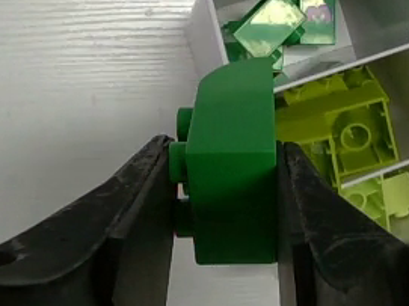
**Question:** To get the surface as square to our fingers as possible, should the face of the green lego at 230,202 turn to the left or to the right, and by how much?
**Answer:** Turn it left by 1 degree.

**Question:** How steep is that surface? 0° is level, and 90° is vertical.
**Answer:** 23 degrees.

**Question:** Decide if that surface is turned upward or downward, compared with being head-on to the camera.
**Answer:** Down.

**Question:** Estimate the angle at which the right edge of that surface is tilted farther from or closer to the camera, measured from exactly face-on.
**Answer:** Closer by 2 degrees.

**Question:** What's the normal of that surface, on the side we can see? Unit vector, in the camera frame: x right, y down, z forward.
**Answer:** [-0.07, 0.47, -0.88]

